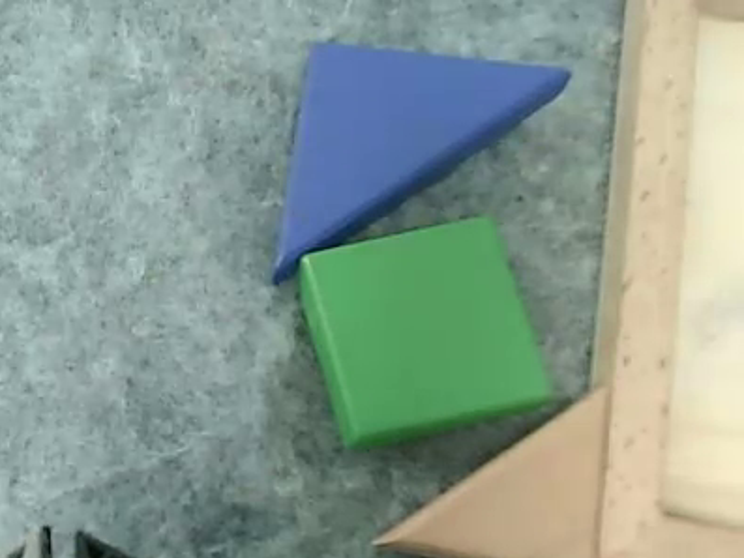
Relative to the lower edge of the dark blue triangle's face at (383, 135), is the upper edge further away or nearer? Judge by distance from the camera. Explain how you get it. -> Normal (right, down, forward): x=0.15, y=-0.39, z=-0.91
Result: Further away.
